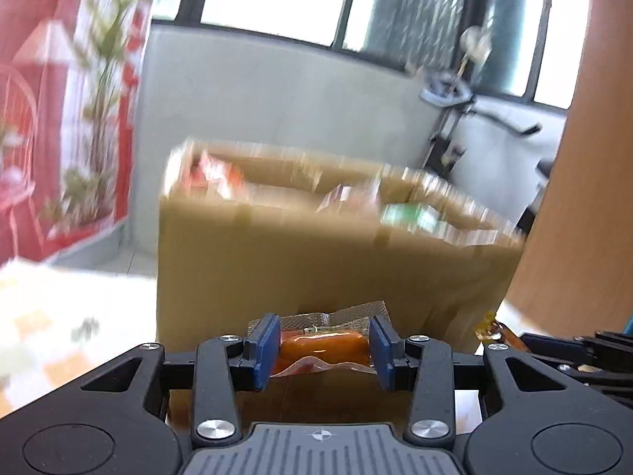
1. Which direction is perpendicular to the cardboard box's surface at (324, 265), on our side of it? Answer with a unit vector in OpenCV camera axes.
[0.22, 0.41, -0.88]
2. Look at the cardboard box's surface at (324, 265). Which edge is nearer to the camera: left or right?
Left
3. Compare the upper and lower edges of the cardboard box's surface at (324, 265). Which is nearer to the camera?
Upper
